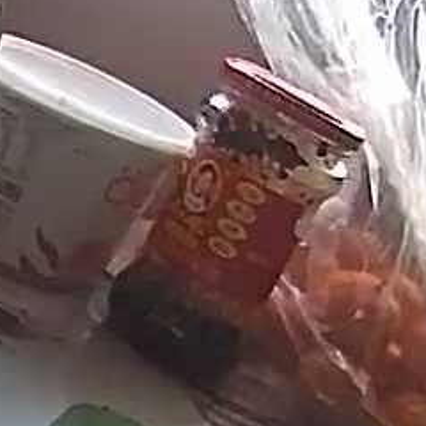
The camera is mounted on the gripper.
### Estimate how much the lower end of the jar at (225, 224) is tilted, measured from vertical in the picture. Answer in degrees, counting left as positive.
28

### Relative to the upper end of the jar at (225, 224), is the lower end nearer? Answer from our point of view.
No

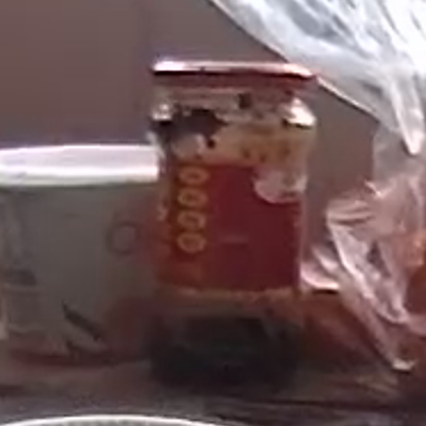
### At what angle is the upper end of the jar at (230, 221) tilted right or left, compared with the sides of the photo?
1 deg right

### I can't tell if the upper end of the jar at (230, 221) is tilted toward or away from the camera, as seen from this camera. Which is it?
Toward

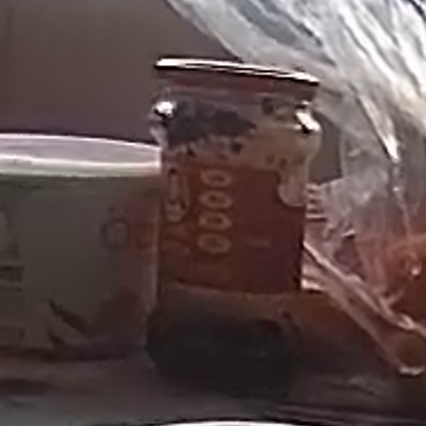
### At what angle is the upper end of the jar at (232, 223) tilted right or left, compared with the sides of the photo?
6 deg right

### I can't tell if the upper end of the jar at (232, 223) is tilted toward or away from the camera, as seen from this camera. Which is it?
Toward

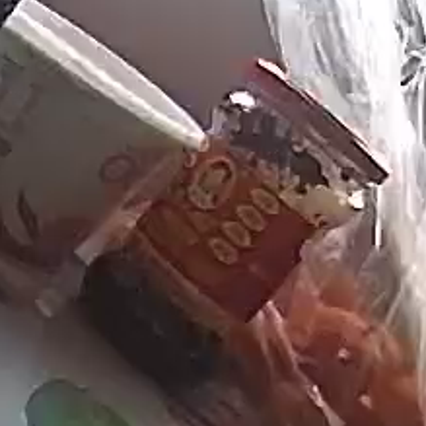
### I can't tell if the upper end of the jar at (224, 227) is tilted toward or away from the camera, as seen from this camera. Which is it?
Toward

